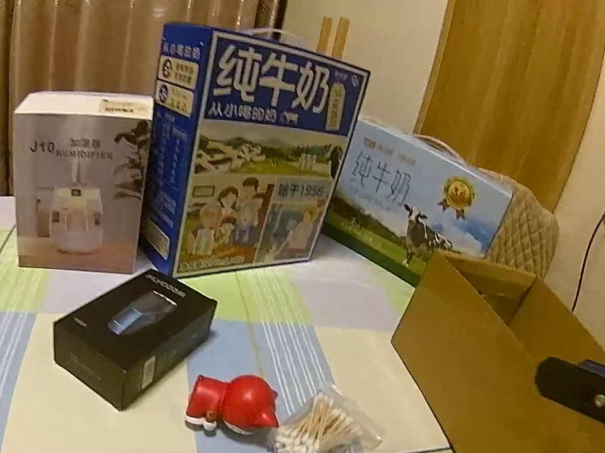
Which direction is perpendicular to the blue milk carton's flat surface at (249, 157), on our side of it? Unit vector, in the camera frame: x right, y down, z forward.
(0.62, 0.47, -0.63)
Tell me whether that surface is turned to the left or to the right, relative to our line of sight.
Right
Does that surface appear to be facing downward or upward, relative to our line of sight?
Down
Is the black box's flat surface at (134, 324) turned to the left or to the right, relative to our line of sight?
Right
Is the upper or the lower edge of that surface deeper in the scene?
Upper
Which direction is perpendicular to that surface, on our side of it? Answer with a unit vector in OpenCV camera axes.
(0.33, -0.87, -0.38)
